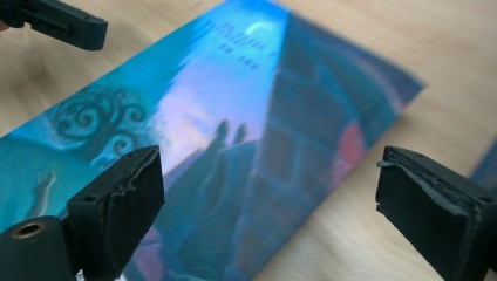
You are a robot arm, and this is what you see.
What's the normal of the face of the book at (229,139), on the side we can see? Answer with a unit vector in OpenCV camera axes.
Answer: (-0.10, -0.38, -0.92)
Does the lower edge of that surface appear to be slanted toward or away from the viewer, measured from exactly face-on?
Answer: Toward
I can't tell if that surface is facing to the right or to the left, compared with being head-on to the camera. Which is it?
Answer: Left
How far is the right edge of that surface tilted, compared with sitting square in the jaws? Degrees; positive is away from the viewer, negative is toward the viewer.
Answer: -6
